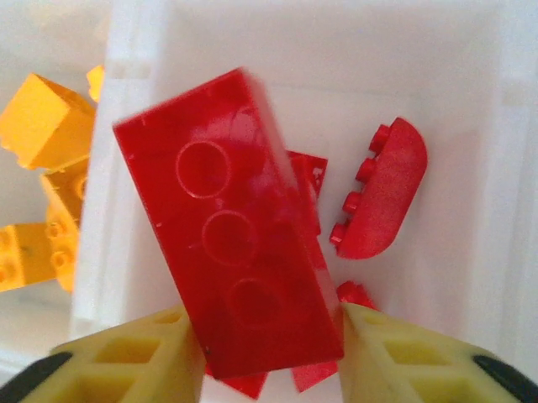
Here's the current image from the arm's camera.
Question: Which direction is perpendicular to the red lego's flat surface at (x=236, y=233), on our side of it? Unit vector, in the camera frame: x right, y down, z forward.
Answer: (-0.13, 0.21, -0.97)

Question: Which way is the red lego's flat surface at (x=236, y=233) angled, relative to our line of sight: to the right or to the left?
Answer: To the left

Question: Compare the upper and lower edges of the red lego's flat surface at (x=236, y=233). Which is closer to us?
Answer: The upper edge

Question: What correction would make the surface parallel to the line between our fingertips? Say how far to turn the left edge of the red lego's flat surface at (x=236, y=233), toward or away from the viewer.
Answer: Turn it toward the viewer by 7°

